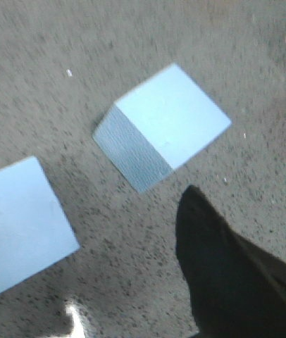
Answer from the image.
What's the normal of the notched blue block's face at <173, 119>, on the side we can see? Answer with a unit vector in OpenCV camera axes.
x=0.35, y=-0.35, z=-0.87
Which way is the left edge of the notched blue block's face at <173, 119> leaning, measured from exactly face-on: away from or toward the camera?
Toward the camera
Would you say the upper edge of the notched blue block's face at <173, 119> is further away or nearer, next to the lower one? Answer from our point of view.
Further away
